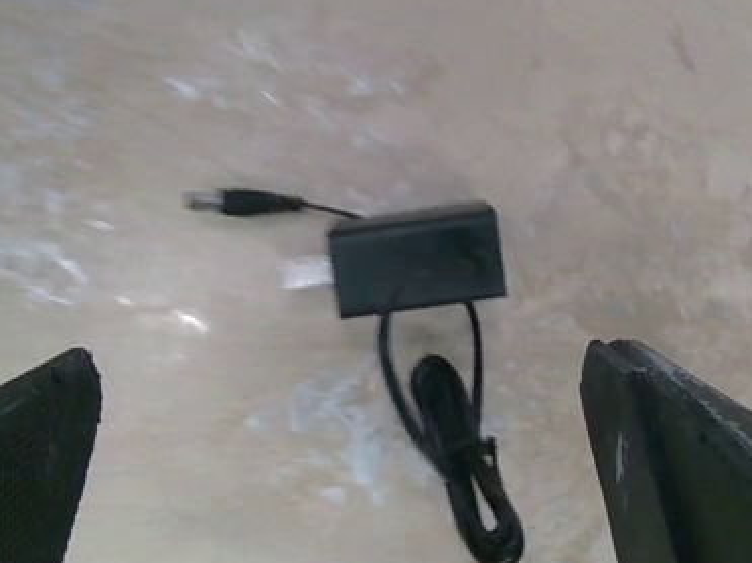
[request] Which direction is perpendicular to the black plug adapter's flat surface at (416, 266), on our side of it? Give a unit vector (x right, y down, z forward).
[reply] [0.04, 0.11, -0.99]
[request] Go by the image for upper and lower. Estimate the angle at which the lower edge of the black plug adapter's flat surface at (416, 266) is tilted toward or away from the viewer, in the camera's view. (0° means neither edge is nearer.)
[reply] Away by 6 degrees
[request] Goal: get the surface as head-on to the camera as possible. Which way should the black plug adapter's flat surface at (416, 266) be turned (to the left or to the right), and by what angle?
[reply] Turn it left by 5 degrees
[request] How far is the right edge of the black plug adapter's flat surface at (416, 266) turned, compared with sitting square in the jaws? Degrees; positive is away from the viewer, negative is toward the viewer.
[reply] 3
